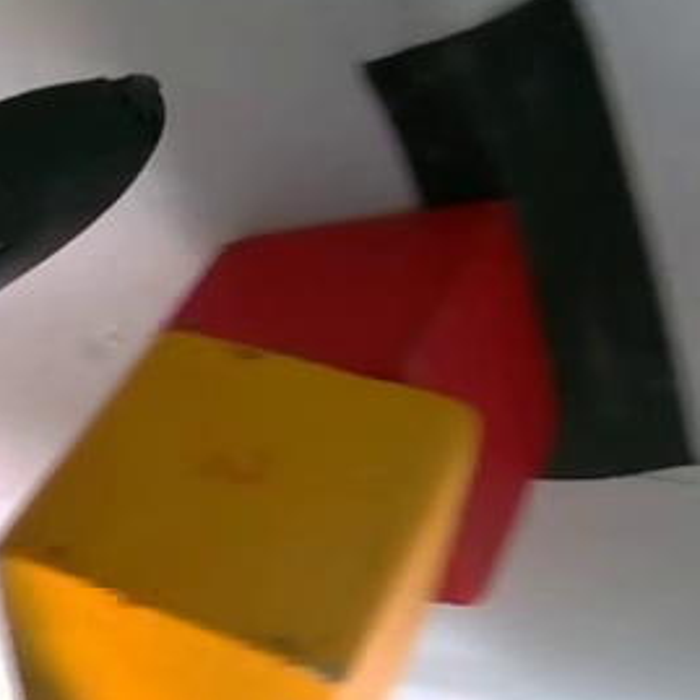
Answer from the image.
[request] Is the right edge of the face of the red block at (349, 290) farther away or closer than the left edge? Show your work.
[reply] Normal (right, down, forward): (-0.30, -0.81, -0.49)
Result: closer
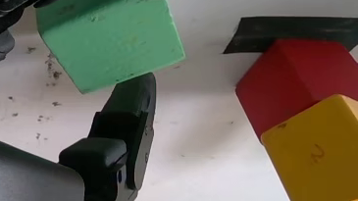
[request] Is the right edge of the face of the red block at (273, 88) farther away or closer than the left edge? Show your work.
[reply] Normal (right, down, forward): (-0.88, -0.06, -0.47)
Result: closer
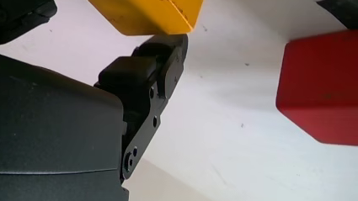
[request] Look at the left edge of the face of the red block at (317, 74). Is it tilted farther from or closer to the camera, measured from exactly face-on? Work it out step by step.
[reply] Normal (right, down, forward): (-0.69, -0.49, -0.53)
Result: farther from the camera
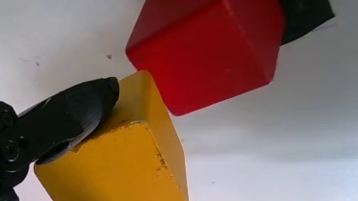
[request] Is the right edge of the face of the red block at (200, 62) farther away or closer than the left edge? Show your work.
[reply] Normal (right, down, forward): (-0.22, 0.67, -0.71)
Result: closer
